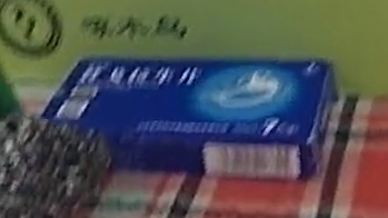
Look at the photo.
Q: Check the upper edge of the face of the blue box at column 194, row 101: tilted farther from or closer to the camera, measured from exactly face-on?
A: Farther from the camera.
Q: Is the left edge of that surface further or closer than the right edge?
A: Further.
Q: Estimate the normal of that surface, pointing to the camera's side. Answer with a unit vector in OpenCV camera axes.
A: x=-0.14, y=-0.82, z=-0.55
